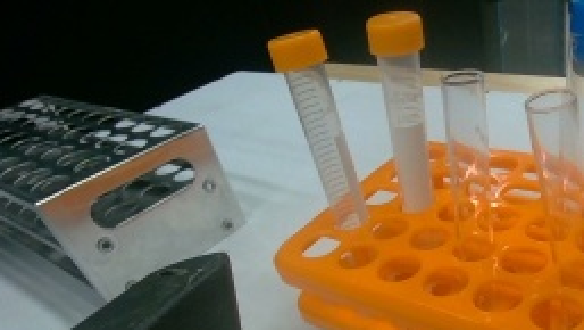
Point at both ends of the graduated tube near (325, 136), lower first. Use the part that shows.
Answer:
(354, 228) and (292, 33)
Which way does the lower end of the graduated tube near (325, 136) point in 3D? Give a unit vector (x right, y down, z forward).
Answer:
[0.30, 0.90, 0.31]
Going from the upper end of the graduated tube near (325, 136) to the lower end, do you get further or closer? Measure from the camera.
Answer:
further
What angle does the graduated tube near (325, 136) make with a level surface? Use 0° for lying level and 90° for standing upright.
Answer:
86°
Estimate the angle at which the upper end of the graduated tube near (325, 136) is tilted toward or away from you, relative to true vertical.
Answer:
4° away
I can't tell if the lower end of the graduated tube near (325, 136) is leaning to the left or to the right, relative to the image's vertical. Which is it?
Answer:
right
